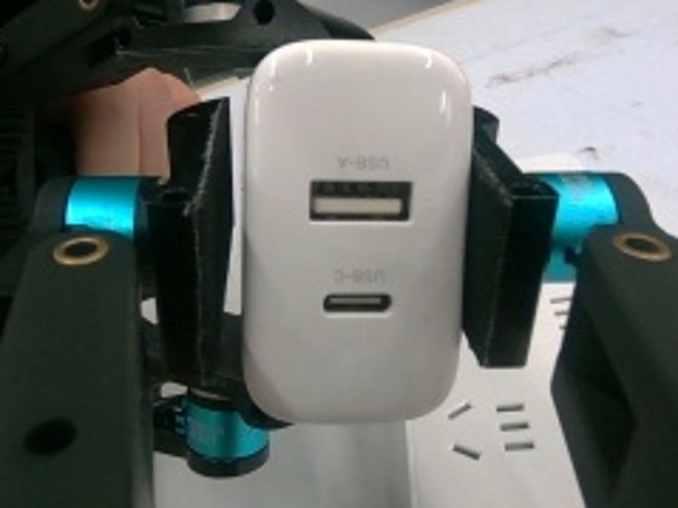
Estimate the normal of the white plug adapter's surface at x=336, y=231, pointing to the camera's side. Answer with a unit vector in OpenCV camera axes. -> (0.21, 0.21, -0.96)
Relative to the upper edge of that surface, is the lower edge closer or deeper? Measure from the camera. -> Deeper.
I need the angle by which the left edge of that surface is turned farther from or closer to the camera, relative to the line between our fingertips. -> Closer by 6 degrees.
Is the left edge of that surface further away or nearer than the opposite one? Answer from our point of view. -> Nearer.
